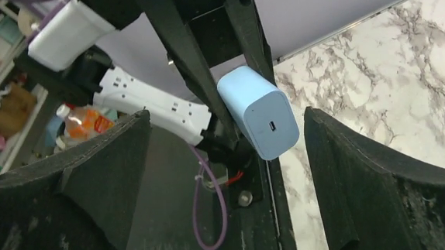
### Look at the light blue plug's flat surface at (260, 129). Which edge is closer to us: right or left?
left

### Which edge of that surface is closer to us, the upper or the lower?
upper

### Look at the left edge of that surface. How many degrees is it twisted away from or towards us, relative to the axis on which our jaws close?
towards by 14°

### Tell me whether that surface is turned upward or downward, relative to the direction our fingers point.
up

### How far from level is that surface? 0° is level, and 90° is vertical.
76°

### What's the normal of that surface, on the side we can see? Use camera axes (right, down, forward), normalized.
x=0.19, y=0.47, z=-0.86

